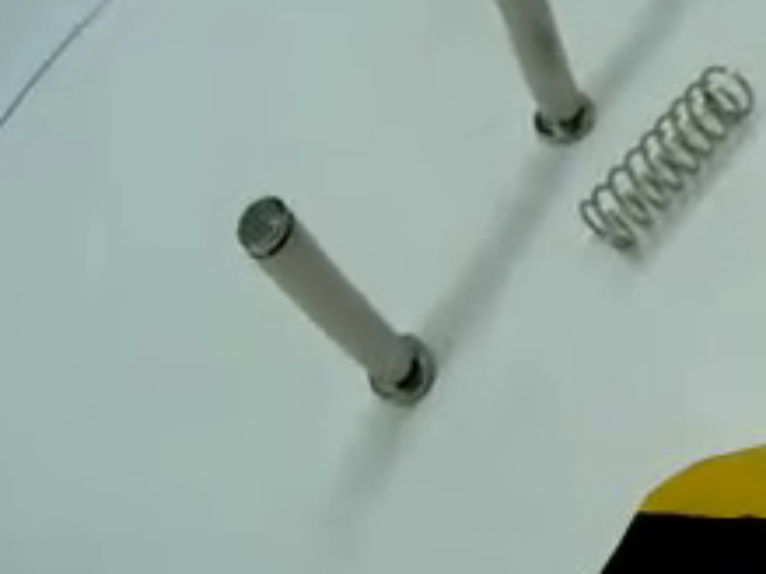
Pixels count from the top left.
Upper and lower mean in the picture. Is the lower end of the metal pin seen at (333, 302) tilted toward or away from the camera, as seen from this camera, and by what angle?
47 degrees away from the camera.
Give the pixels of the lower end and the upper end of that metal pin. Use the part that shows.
(426, 391) and (248, 206)
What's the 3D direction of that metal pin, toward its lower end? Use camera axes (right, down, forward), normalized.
[0.46, 0.50, 0.74]
